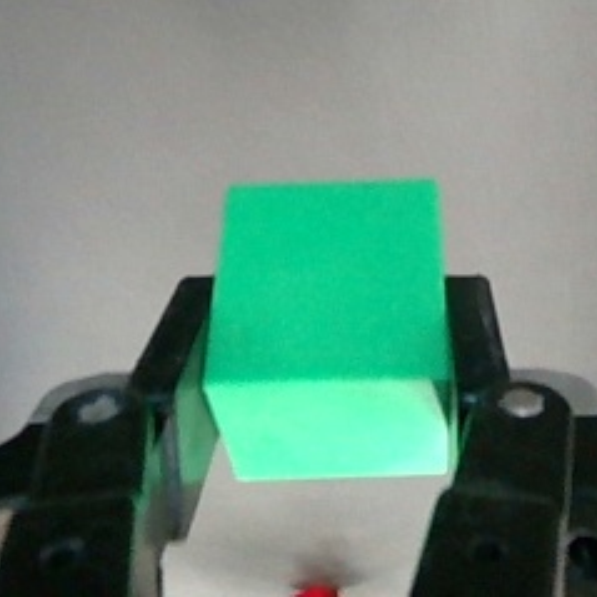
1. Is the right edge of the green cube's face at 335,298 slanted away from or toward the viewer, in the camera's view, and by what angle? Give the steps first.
Normal (right, down, forward): x=-0.07, y=-0.53, z=-0.85
Result: Toward by 3 deg.
